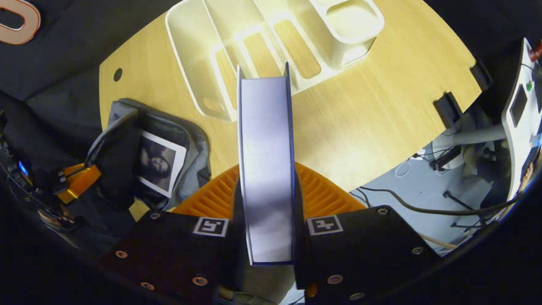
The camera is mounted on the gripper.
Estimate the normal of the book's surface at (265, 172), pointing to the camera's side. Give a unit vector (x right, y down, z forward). [0.01, 0.07, -1.00]
